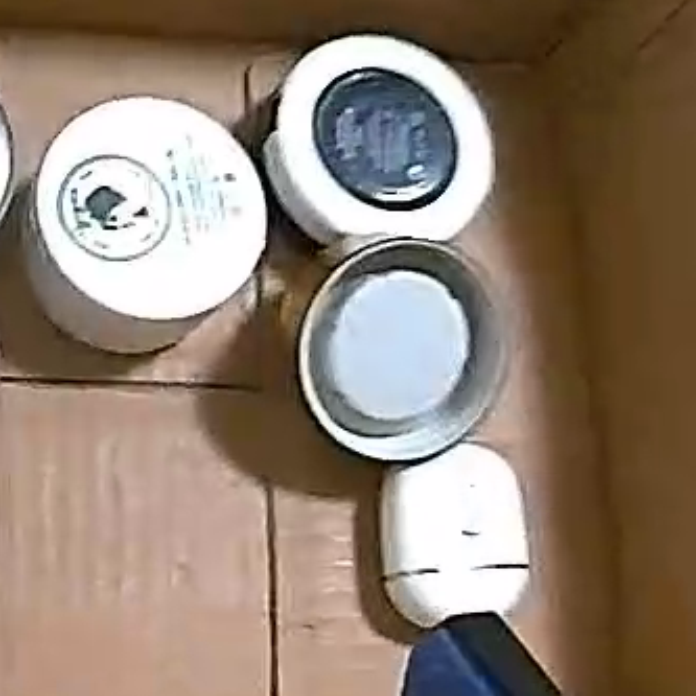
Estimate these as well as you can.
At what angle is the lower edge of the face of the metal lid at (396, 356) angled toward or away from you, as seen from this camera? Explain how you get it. Normal (right, down, forward): (0.33, -0.01, -0.94)
Result: 0 deg
